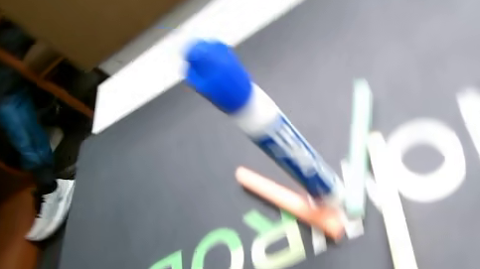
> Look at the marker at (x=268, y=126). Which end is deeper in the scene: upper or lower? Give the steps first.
Ends: upper (x=191, y=45); lower (x=340, y=202)
Axis, lower to upper (right, down, forward): [-0.58, -0.53, -0.62]
Result: lower
